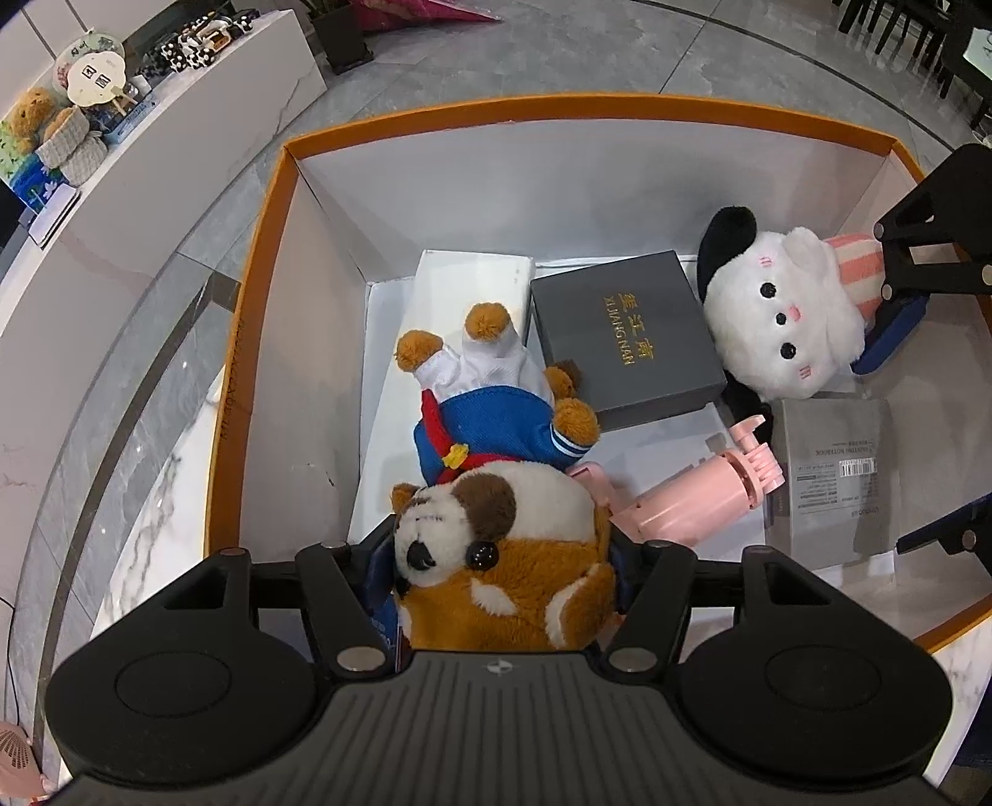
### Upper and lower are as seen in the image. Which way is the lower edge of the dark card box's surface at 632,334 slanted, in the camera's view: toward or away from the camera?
toward the camera

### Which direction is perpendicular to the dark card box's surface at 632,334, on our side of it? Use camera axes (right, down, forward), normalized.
x=-0.12, y=-0.30, z=-0.95

